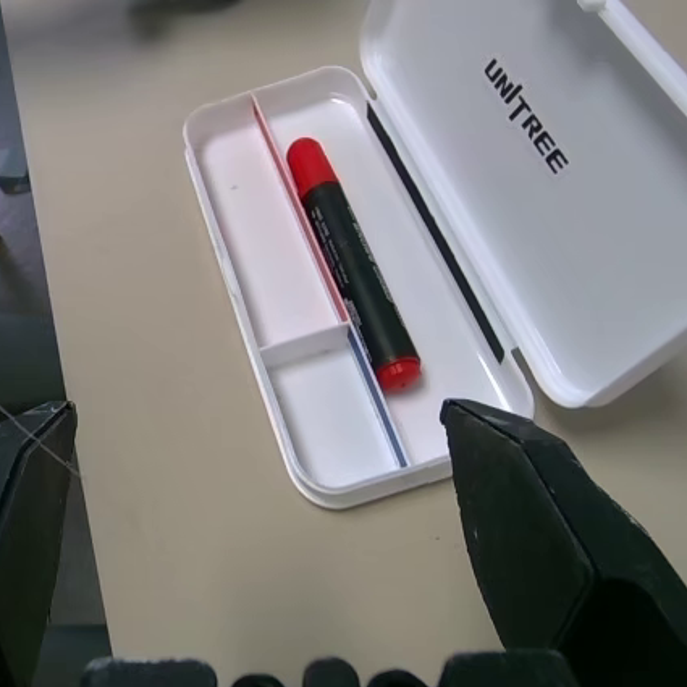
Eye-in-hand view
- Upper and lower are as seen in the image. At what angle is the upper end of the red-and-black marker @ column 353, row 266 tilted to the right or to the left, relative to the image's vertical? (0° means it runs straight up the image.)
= 23 degrees to the left
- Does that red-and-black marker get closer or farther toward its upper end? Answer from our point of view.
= farther
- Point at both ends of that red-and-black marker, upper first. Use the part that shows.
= column 298, row 139 and column 405, row 389
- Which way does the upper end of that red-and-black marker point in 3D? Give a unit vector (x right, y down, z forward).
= (-0.32, -0.83, 0.44)
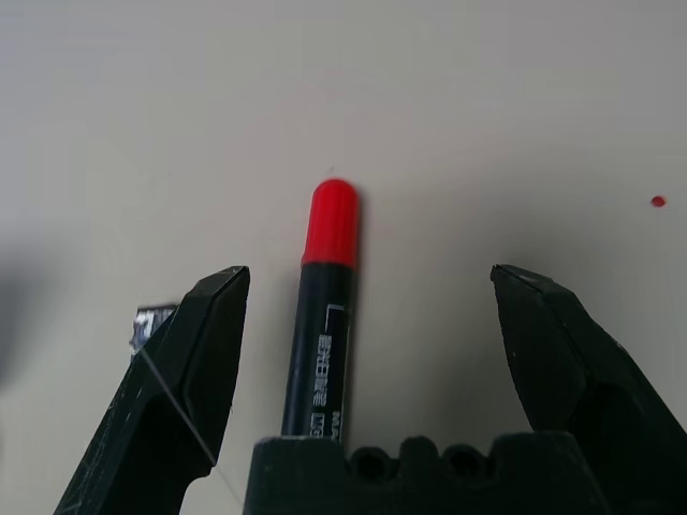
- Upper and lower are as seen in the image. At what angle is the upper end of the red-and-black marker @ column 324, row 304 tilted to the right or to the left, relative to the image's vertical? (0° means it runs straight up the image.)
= 6 degrees to the right
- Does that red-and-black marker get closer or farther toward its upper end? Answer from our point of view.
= farther
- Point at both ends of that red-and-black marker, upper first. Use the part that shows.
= column 337, row 179 and column 310, row 437
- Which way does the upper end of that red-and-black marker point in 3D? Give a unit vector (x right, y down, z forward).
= (0.08, -0.92, 0.38)
